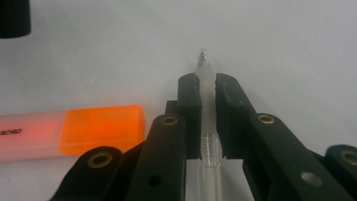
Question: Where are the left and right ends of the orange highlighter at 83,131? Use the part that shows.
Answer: 0,140 and 144,124

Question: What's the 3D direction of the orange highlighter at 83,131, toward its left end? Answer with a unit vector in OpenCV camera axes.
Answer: (-0.99, 0.11, 0.04)

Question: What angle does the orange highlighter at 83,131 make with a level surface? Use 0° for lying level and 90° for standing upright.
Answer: 0 degrees

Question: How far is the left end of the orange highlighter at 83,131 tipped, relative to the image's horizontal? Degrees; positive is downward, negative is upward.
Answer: 6

